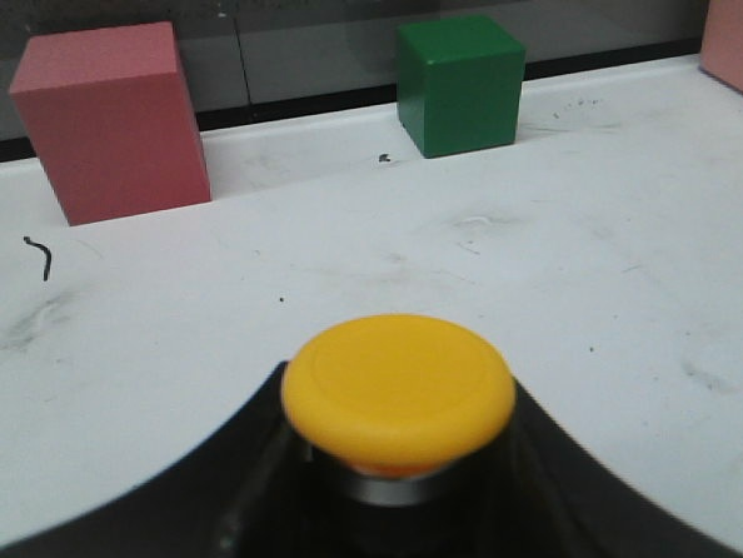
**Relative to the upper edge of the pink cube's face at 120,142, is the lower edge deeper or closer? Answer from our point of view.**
Deeper

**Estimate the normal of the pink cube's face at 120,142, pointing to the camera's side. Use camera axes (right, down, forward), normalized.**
x=0.25, y=0.64, z=-0.73

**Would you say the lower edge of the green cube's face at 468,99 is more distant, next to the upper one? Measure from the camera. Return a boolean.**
True

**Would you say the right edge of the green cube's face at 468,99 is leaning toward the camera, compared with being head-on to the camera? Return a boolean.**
False

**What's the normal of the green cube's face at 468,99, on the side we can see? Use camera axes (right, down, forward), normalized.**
x=0.19, y=0.65, z=-0.73

